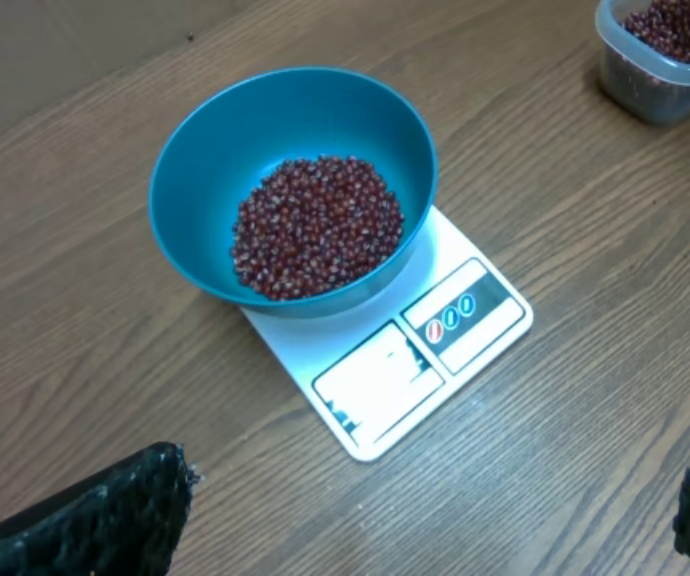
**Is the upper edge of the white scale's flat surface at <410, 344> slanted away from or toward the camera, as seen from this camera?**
away

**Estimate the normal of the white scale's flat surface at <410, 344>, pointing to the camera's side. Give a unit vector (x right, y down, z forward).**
(-0.14, -0.36, -0.92)

